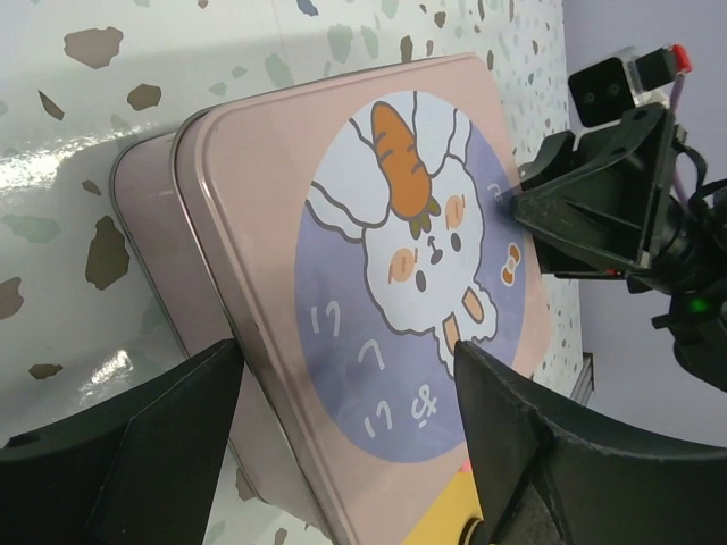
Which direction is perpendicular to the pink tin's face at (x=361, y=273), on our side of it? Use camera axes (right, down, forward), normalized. (0.73, -0.01, -0.69)
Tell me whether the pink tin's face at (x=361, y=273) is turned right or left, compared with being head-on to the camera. Right.
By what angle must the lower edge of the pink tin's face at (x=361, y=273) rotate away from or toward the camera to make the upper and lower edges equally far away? Turn it 1 degree away from the camera.
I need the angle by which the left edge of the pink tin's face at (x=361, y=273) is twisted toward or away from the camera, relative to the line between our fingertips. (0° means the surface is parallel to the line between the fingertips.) 47 degrees toward the camera.
